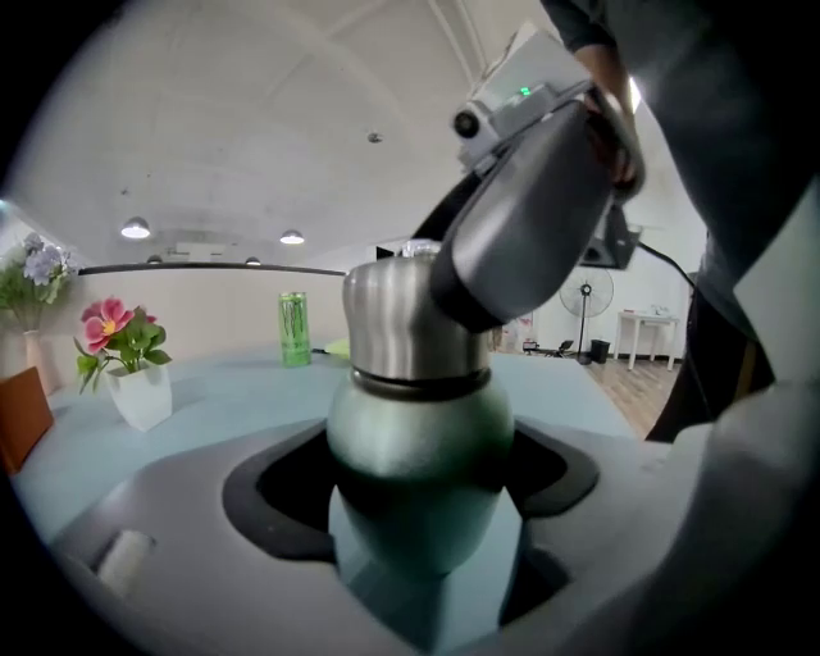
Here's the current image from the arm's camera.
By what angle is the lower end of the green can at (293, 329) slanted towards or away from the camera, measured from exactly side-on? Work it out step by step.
Ends: lower (298, 366); upper (291, 292)
Axis, upper to lower (right, down, forward): x=-0.01, y=0.98, z=0.18
Result: Away by 9°
